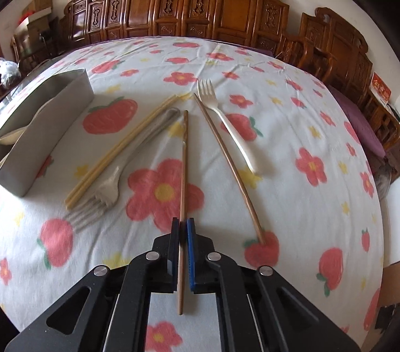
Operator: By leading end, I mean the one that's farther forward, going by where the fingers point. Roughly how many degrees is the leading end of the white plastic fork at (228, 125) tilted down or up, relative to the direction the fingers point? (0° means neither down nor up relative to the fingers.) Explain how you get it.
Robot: Ends: upper (195, 82); lower (258, 172)
Axis, lower to upper (right, down, forward): x=-0.33, y=-0.81, z=0.47
Fingers: x=-0.10, y=-0.22, z=0.97
Result: up by 45°
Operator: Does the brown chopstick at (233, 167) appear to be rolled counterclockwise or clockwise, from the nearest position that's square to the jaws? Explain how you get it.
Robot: Ends: upper (193, 94); lower (264, 244)
Axis, lower to upper (right, down, forward): x=-0.30, y=-0.84, z=0.46
Fingers: x=-0.10, y=-0.22, z=0.97
Result: counterclockwise
